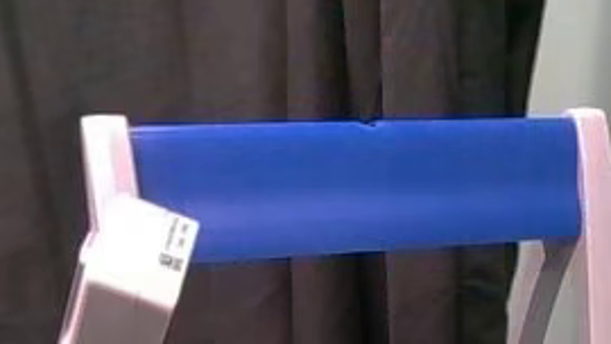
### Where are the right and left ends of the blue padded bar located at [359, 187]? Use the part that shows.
[582, 178] and [137, 198]

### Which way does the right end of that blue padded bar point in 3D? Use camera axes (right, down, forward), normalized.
(0.96, -0.05, 0.28)

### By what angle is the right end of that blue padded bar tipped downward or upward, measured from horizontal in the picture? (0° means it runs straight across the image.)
3 degrees upward

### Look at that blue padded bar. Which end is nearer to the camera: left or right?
the left end

